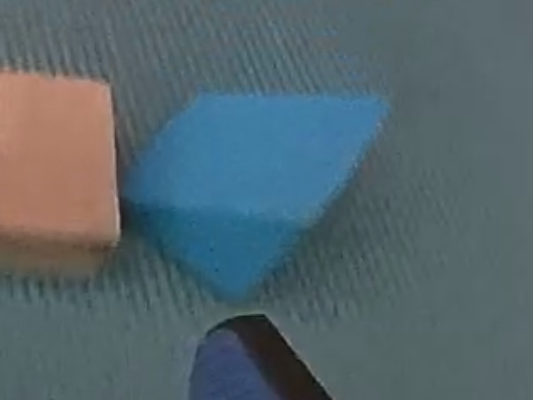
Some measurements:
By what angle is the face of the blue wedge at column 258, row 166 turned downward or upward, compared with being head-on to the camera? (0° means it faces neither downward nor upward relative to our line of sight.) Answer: 46° upward
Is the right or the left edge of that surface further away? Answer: The left edge
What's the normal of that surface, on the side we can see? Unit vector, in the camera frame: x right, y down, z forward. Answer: x=-0.22, y=-0.68, z=-0.70
